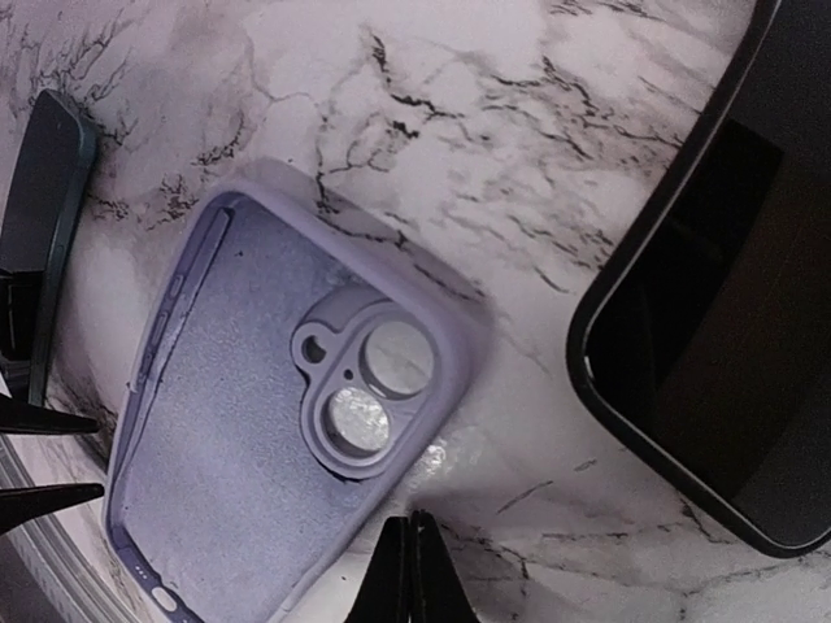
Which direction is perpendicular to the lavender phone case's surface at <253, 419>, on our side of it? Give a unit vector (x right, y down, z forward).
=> (-0.32, 0.06, -0.94)
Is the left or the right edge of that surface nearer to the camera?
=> Right.
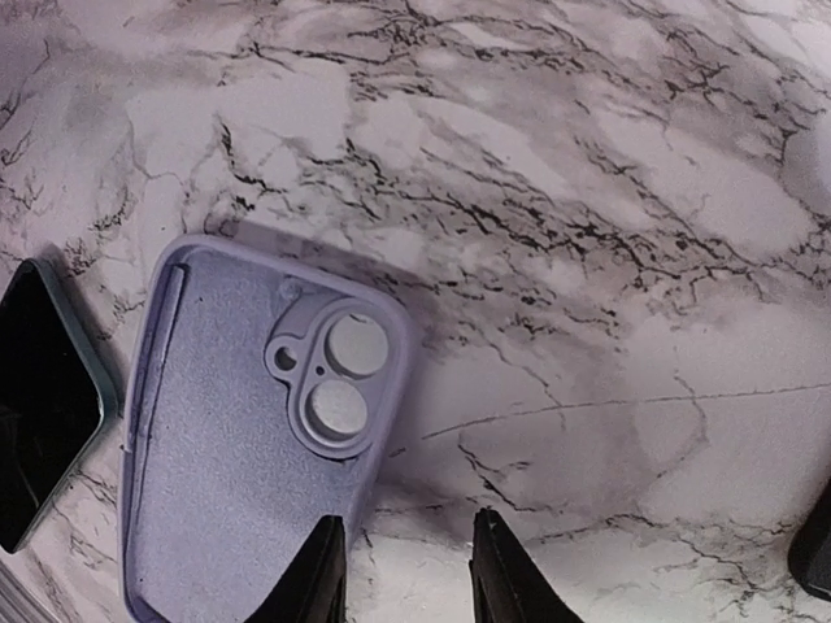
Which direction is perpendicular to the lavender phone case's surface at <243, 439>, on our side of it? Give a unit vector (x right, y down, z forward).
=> (-0.11, 0.06, -0.99)
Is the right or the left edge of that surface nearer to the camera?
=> Right.
